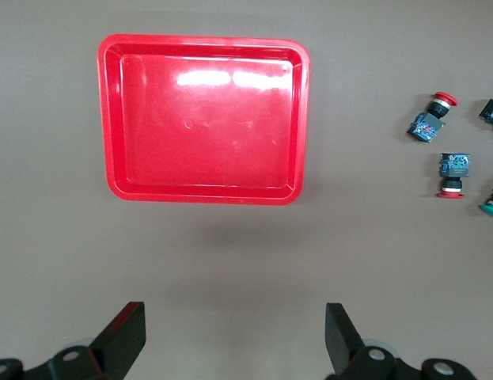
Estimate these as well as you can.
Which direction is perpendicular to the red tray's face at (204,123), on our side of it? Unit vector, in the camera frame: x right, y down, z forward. [-0.03, 0.23, -0.97]
